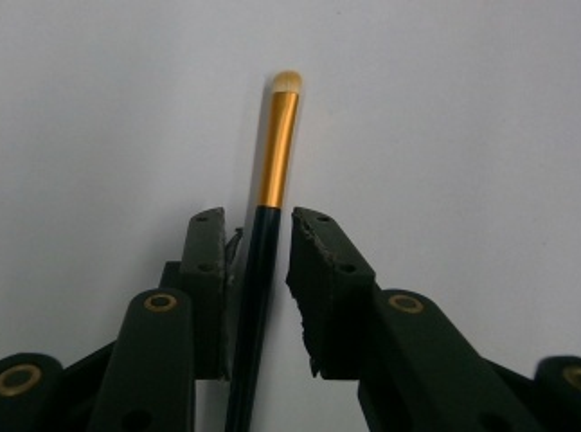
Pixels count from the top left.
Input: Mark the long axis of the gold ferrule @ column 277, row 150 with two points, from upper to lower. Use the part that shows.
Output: column 286, row 92 and column 269, row 206
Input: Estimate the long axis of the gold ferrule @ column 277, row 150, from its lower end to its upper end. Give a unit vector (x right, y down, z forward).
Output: [0.13, -0.98, 0.17]
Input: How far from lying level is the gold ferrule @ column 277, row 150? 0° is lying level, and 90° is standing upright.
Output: 1 deg
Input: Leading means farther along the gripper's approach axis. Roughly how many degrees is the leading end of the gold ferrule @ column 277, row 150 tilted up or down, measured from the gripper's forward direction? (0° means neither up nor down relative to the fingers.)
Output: up by 64 deg
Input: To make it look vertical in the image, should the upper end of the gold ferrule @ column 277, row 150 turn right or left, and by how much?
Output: turn it left by 8 deg
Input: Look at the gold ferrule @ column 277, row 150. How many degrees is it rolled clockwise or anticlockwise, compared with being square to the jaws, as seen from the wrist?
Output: clockwise by 10 deg
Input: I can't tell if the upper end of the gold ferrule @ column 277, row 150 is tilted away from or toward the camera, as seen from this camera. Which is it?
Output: away from the camera
